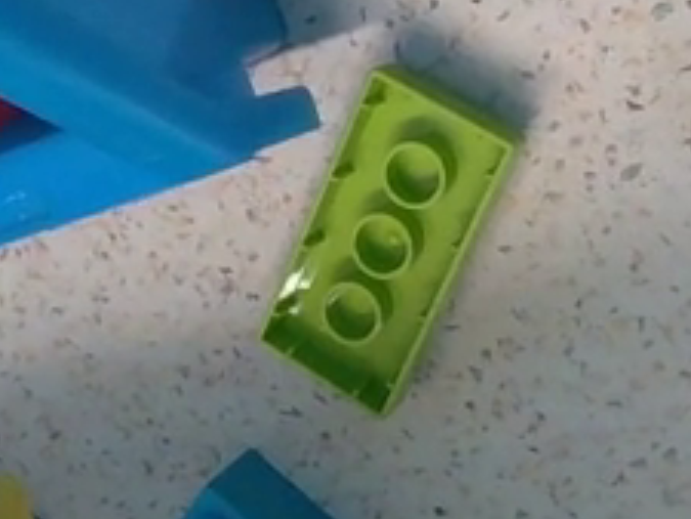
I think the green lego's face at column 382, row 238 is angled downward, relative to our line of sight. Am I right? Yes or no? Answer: Yes
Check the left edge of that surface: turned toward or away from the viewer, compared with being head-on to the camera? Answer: Away
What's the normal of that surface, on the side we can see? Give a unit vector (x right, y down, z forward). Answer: [-0.44, 0.25, -0.86]
